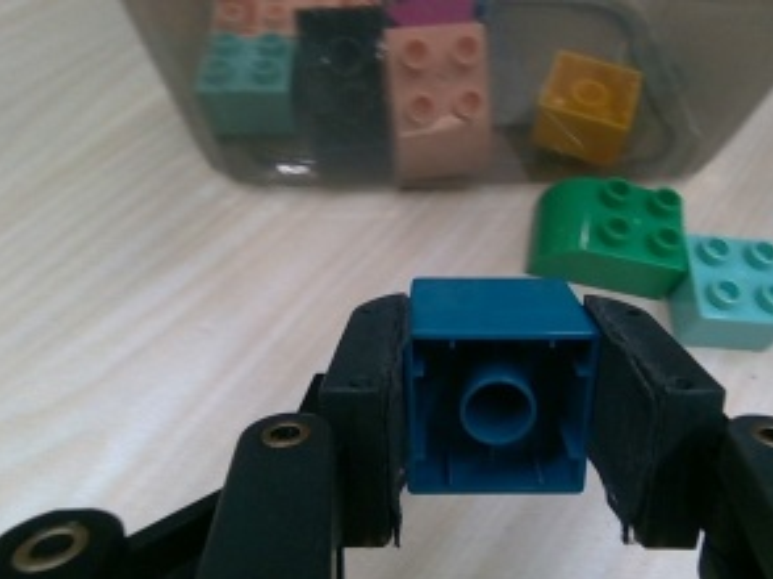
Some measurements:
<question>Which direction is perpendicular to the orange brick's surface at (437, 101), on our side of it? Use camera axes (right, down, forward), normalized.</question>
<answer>[0.02, 0.88, -0.47]</answer>
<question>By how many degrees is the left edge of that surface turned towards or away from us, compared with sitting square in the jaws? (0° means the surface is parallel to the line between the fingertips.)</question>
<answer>4° towards us</answer>
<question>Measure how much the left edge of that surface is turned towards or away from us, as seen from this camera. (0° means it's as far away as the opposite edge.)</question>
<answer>5° towards us</answer>
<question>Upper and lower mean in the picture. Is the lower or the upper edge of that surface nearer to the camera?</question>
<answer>the upper edge</answer>
